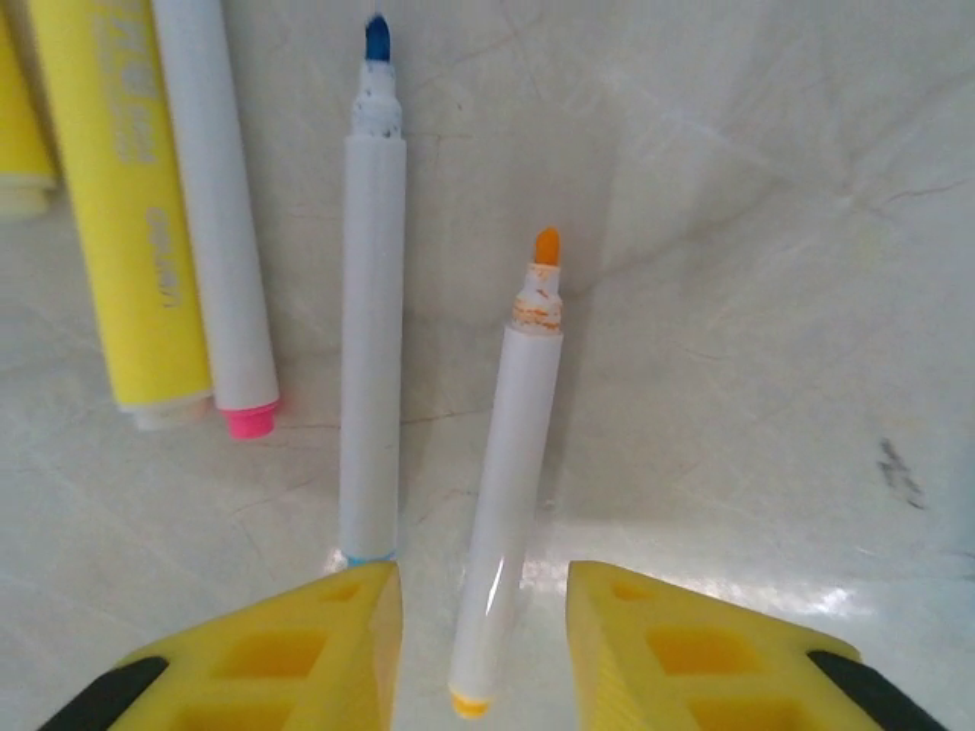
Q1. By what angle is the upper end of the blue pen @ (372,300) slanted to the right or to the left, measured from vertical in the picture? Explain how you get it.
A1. Ends: upper (380,14); lower (366,563)
Result: right by 1°

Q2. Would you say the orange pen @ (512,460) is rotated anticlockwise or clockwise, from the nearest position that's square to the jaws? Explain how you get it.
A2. Ends: upper (552,228); lower (467,717)
Axis, lower to upper (right, down, forward): [0.15, -0.96, -0.24]
Fingers: [-0.02, -0.44, 0.90]
Result: clockwise

